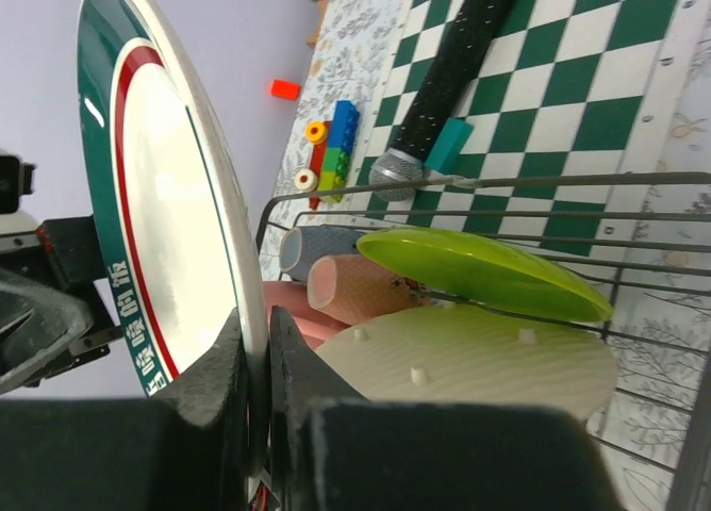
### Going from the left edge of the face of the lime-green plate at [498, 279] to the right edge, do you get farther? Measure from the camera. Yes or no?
No.

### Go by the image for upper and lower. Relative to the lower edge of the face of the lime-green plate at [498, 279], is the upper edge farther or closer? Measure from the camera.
Closer.

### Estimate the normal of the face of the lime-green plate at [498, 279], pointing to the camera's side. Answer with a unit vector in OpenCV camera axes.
(-0.41, 0.88, -0.26)

